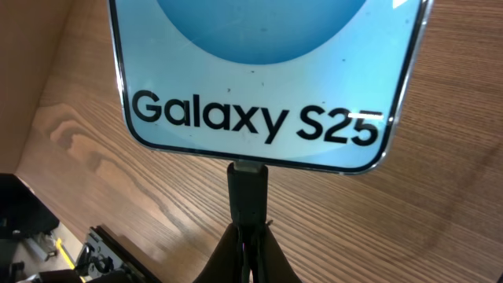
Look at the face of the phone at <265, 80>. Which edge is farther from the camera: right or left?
left
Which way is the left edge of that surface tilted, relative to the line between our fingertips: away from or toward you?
away
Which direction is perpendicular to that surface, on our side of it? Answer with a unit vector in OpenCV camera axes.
x=-0.19, y=0.34, z=-0.92
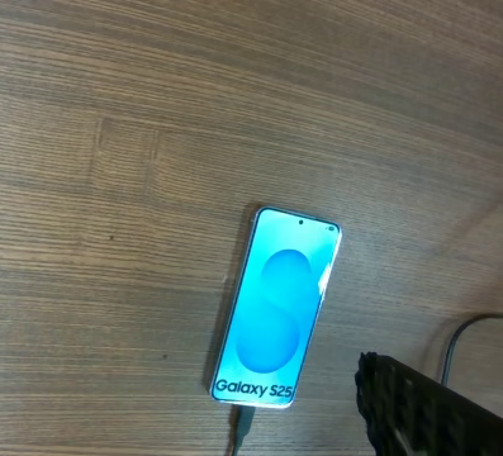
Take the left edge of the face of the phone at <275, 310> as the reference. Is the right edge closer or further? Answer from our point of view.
further
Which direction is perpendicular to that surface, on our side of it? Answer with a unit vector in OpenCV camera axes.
x=0.40, y=0.15, z=-0.90
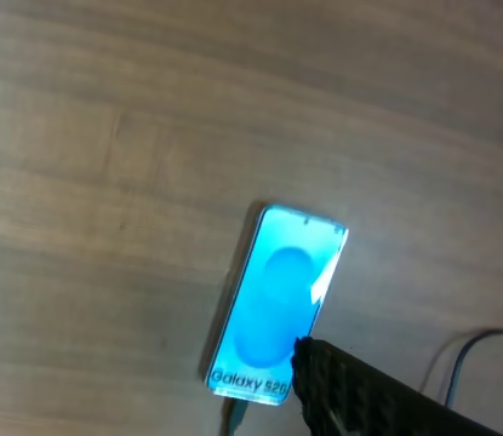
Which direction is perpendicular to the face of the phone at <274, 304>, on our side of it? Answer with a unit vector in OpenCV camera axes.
x=0.42, y=0.14, z=-0.90
